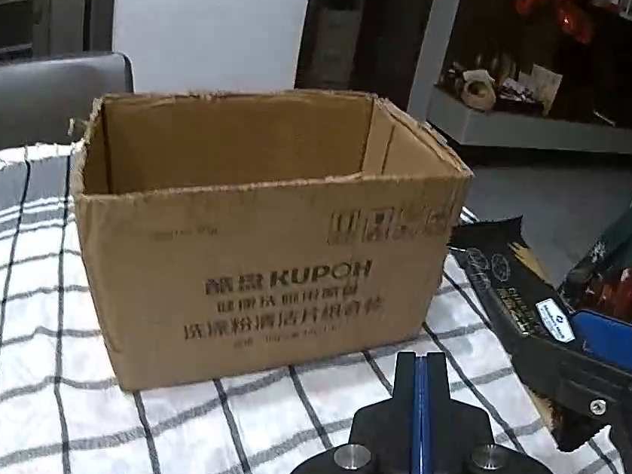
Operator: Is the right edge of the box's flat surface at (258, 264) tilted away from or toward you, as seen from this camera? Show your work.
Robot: Normal (right, down, forward): [0.31, 0.59, -0.75]
Result: away from me
